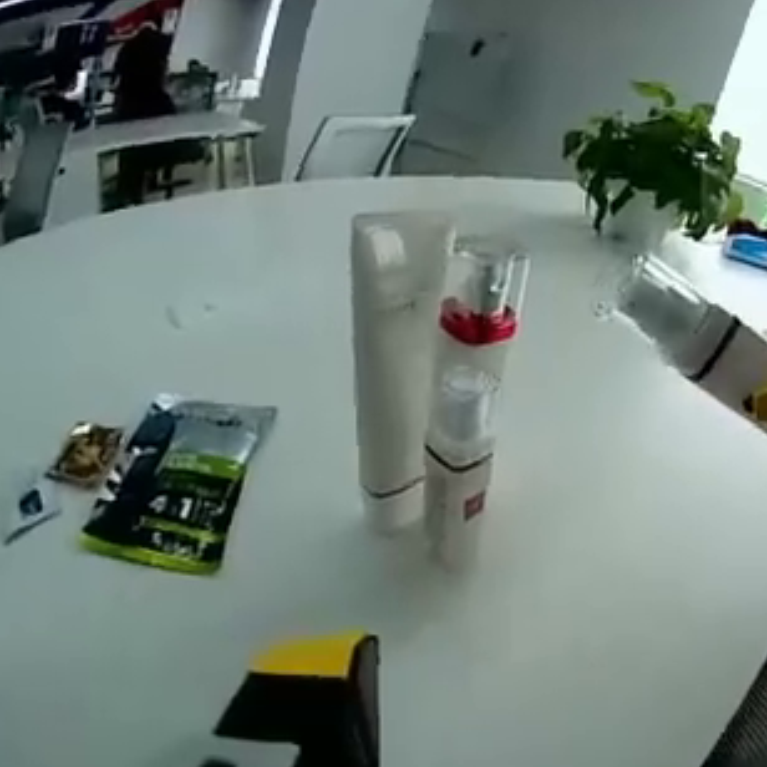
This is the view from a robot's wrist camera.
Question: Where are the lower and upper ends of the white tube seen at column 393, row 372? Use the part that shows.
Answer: column 399, row 531 and column 404, row 213

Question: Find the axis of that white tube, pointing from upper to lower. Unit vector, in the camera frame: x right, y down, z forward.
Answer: (0.01, 0.87, 0.49)

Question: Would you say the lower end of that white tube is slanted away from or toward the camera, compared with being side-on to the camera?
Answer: away from the camera

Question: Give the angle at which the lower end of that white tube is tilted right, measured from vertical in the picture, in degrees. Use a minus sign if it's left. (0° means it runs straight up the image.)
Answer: -1

